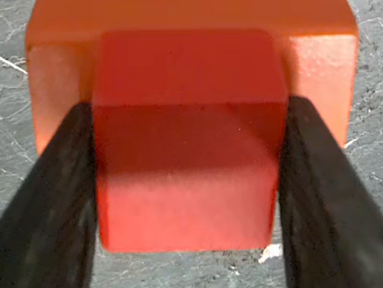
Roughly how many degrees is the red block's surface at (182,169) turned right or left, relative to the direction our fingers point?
1° right
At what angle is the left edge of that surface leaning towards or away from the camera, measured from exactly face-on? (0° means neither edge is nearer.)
2° towards
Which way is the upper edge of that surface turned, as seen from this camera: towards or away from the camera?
towards
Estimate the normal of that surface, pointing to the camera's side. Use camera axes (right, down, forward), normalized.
x=0.03, y=0.73, z=-0.68
